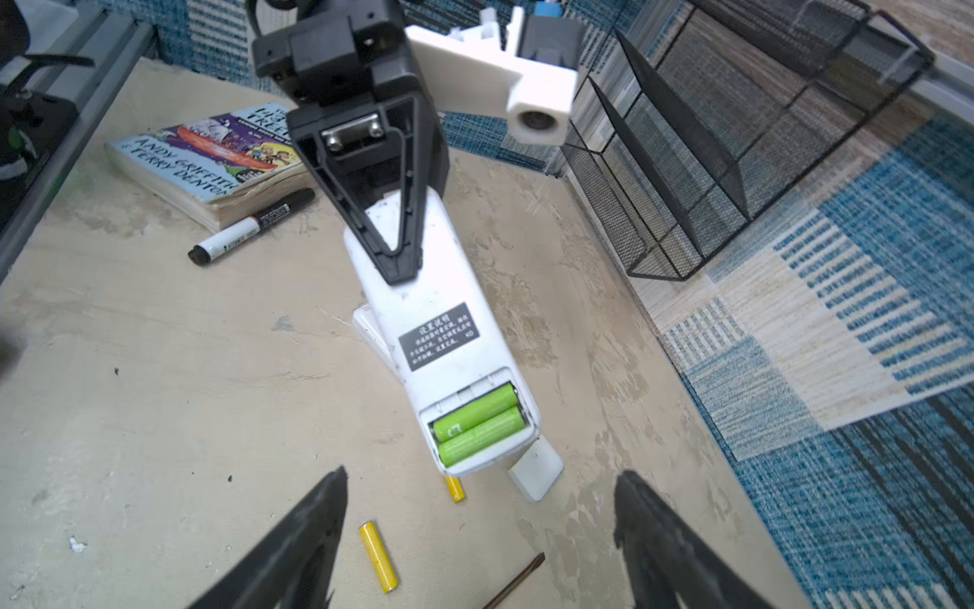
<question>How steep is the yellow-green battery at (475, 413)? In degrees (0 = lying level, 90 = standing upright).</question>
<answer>44°</answer>
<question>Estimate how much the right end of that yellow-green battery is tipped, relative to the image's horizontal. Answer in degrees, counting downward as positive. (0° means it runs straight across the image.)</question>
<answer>-29</answer>
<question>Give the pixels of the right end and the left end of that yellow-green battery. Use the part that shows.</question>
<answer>(514, 391) and (435, 435)</answer>
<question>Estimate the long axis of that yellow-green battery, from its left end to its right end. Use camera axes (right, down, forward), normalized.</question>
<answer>(0.88, -0.47, -0.05)</answer>
